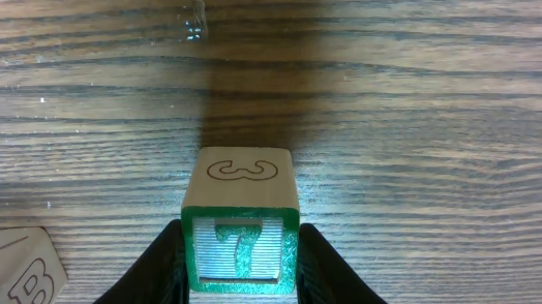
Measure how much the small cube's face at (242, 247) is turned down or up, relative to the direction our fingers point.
up by 4°
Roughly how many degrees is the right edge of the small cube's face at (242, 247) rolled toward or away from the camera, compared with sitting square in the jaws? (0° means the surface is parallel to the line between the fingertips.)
toward by 1°
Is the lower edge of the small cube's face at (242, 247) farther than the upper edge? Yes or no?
yes
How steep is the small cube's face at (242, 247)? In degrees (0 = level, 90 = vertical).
3°
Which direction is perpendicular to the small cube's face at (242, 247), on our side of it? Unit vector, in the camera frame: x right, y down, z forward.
(0.03, 0.44, -0.90)
